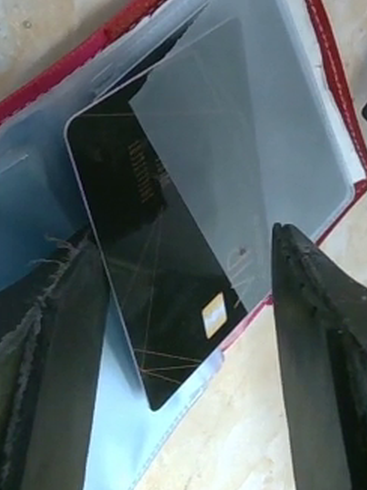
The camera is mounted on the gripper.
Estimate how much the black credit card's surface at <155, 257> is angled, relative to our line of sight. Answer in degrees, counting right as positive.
42
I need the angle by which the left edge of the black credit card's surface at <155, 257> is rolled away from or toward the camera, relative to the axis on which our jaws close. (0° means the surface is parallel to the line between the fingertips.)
toward by 42°
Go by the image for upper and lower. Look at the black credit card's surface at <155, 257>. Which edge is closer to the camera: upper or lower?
upper
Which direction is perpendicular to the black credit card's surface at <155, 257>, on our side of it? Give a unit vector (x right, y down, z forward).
(0.67, 0.28, -0.69)
